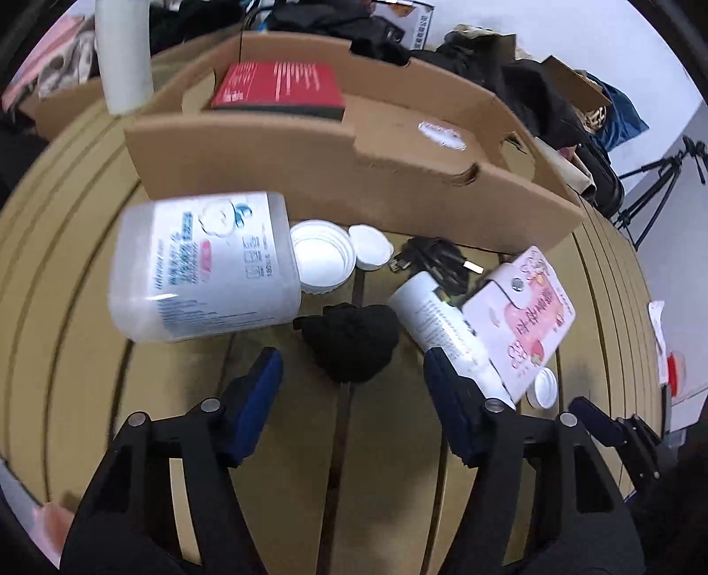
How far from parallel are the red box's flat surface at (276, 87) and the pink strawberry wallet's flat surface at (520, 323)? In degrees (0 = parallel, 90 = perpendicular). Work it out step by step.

Normal (right, down, forward): (0.26, -0.40, -0.88)
Other normal: (0.18, -0.33, -0.92)
Result: 7°

